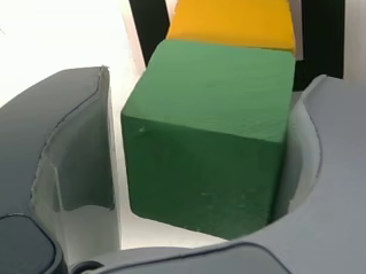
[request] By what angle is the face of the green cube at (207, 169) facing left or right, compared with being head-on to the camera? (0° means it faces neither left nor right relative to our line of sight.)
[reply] 15° left
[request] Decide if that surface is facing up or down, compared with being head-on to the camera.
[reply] down
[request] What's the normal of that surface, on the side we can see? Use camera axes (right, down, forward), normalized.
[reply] [-0.25, 0.53, -0.81]
